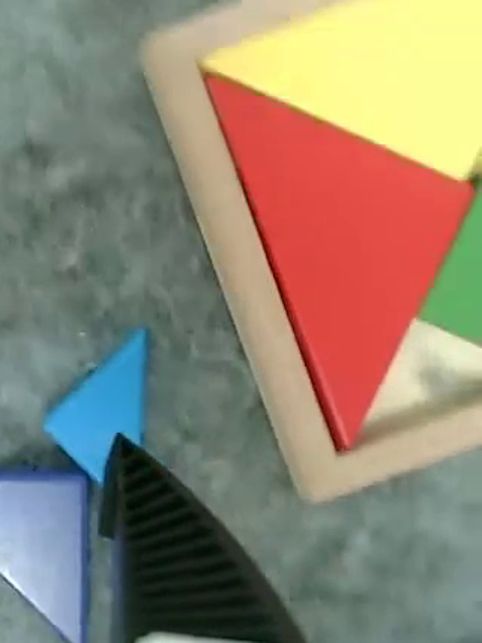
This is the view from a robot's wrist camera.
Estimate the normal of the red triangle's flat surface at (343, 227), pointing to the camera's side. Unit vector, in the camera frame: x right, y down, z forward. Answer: (0.27, 0.16, -0.95)
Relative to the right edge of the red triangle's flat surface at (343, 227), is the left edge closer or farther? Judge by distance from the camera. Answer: closer
